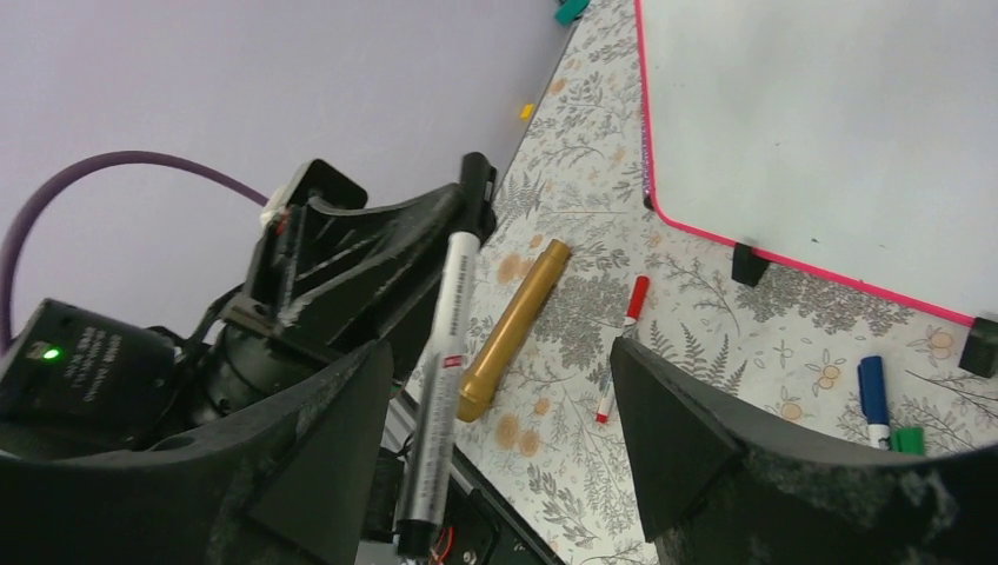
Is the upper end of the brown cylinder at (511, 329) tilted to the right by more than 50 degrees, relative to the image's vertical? No
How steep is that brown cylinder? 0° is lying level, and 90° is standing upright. 3 degrees
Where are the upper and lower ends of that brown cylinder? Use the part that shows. (562, 242) and (460, 419)
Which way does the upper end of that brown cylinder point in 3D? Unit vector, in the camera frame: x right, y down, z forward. x=0.50, y=-0.87, z=0.02
